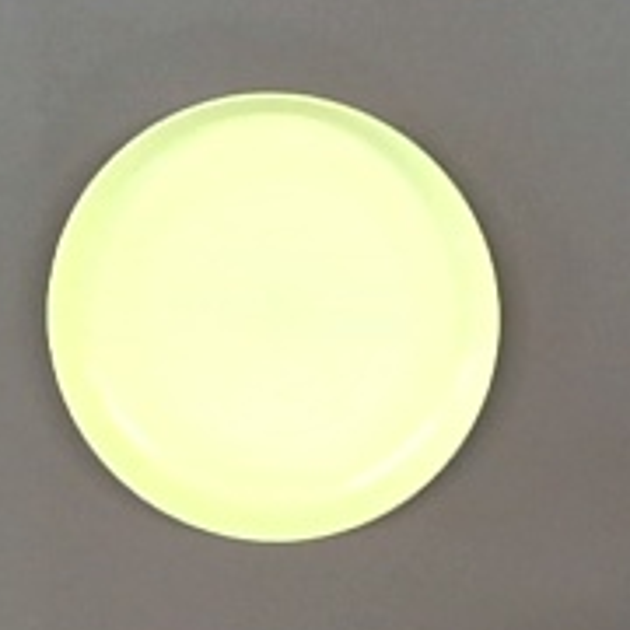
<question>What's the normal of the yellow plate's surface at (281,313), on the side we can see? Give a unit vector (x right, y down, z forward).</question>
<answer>(-0.02, 0.14, -0.99)</answer>
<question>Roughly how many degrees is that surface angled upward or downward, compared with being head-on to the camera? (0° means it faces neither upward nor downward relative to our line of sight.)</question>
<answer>Downward by 8 deg.</answer>
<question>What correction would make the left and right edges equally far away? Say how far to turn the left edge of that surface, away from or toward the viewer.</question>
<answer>Turn it toward the viewer by 3 deg.</answer>
